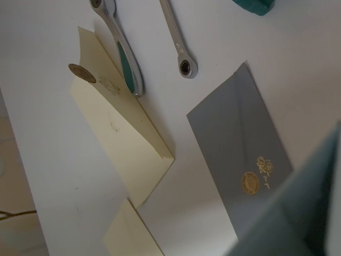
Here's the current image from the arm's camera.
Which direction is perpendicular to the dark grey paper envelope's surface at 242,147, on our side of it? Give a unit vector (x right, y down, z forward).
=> [-0.83, 0.01, -0.56]
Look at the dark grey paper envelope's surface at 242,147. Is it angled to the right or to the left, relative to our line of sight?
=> To the left
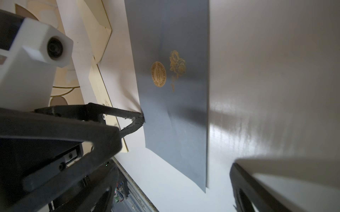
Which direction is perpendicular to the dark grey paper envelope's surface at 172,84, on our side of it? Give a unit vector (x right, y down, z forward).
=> [-0.70, 0.26, -0.66]
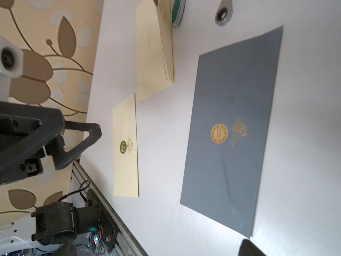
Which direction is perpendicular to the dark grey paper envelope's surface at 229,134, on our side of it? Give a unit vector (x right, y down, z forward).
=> [-0.70, -0.14, -0.70]
